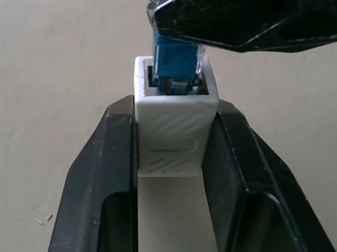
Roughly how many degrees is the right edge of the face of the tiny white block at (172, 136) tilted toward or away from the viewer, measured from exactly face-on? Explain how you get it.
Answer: Normal (right, down, forward): x=0.07, y=0.68, z=-0.73
Result: Away by 7 degrees.
